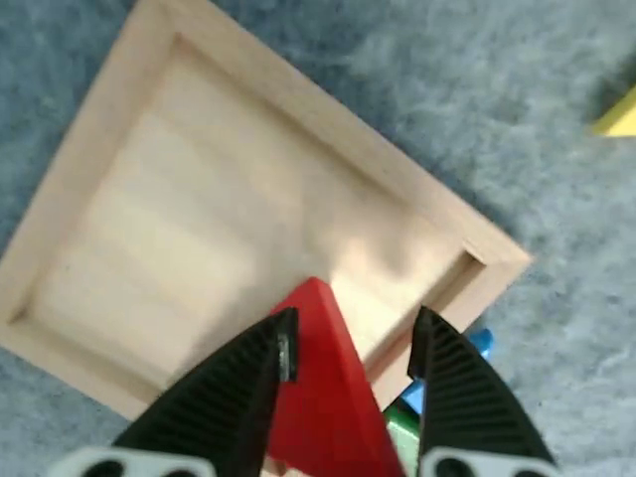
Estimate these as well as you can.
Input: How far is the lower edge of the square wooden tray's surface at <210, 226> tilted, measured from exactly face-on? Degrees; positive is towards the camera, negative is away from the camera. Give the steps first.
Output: Normal (right, down, forward): [-0.03, 0.34, -0.94]
Result: -19
